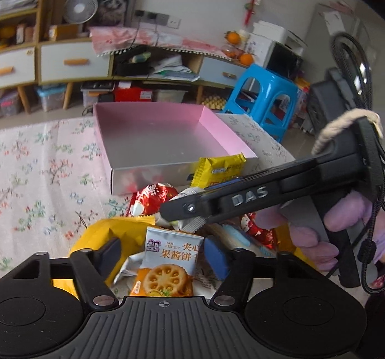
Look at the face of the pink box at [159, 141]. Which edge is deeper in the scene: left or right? The right edge.
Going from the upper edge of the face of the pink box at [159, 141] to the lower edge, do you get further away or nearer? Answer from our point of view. Nearer.
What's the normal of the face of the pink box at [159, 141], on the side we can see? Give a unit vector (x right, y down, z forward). x=0.31, y=-0.69, z=-0.65
